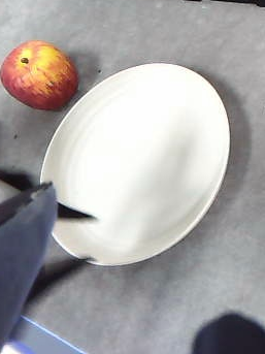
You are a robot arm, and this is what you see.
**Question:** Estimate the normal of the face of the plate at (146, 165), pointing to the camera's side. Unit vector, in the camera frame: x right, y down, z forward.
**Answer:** (-0.49, -0.31, -0.81)

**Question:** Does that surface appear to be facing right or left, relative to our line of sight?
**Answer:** Left.

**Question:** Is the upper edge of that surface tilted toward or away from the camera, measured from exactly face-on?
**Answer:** Away.

